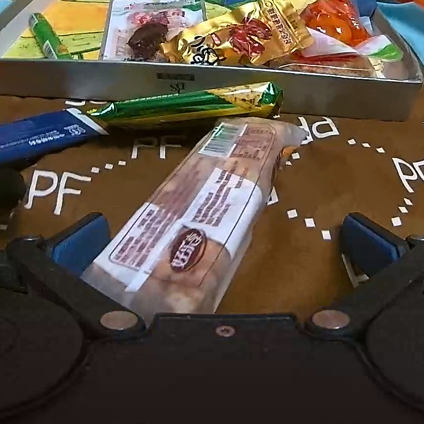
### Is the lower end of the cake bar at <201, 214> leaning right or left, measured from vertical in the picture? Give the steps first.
Ends: lower <131, 316>; upper <271, 109>
Result: left

